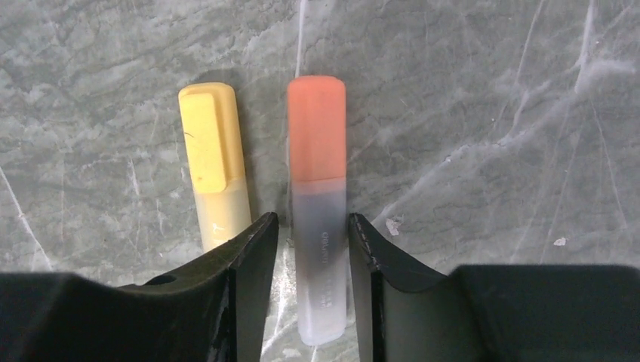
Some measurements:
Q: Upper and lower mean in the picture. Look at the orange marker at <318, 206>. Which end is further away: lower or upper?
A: lower
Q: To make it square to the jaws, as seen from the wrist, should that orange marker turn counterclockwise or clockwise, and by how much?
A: turn it CW by 1 deg
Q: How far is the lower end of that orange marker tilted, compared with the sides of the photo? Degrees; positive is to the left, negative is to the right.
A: -1
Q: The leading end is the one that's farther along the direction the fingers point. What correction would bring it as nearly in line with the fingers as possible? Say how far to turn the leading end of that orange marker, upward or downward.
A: turn it down by 54 deg
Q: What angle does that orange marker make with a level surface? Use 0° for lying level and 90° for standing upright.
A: 2 deg
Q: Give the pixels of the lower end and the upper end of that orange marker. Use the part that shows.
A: <322, 344> and <315, 76>
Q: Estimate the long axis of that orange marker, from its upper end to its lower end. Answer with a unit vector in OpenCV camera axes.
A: (0.02, 0.97, 0.23)
